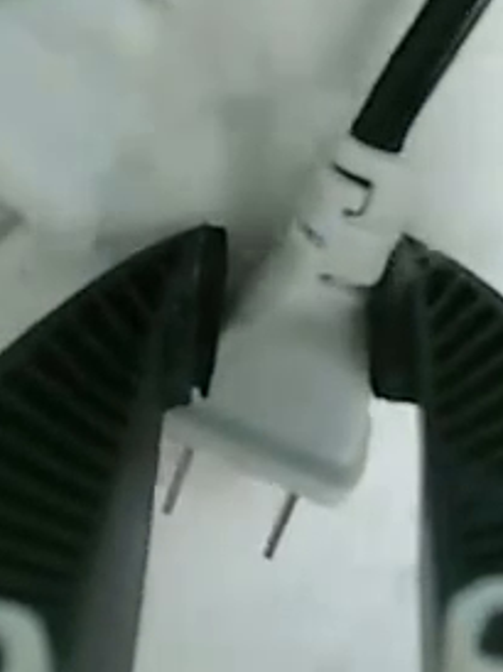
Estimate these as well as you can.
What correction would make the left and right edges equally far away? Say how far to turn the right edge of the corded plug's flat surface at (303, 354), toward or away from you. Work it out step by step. Normal (right, down, forward): (-0.04, 0.41, -0.91)
Result: 0 degrees
